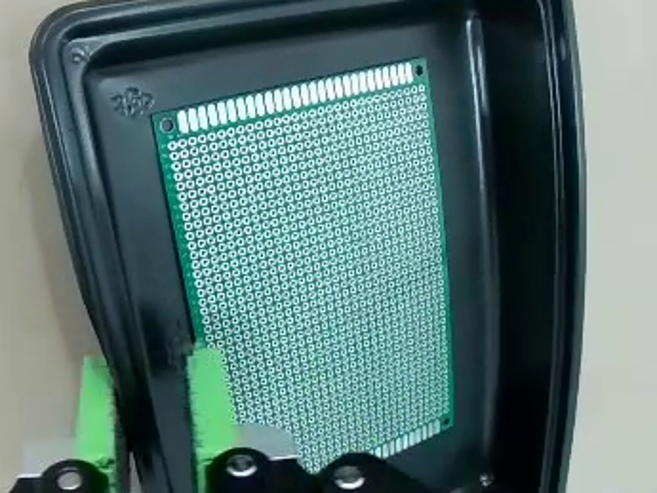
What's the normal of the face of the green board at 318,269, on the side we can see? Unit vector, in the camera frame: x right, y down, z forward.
x=0.51, y=0.24, z=-0.83
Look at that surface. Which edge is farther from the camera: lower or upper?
Lower.
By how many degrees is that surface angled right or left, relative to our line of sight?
Right by 31 degrees.
